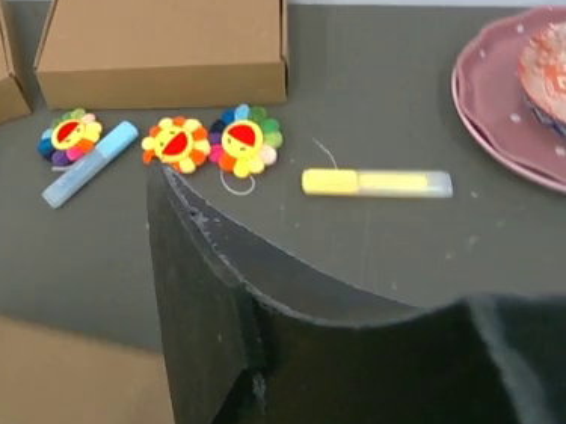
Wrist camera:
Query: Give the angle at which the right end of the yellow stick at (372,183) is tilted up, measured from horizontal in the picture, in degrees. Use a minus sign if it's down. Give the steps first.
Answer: Ends: right (451,185); left (301,181)
Result: -2
